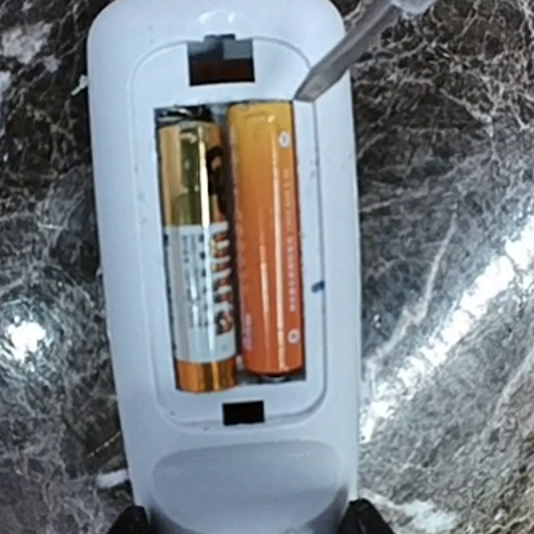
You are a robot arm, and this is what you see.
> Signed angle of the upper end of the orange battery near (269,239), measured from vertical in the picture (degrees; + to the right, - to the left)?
-2
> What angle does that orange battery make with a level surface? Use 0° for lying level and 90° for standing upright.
1°
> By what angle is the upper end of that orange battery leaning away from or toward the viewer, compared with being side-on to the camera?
toward by 8°
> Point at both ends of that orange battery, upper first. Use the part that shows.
(264,102) and (272,376)
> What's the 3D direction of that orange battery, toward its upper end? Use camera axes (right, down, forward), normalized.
x=-0.03, y=-0.98, z=-0.17
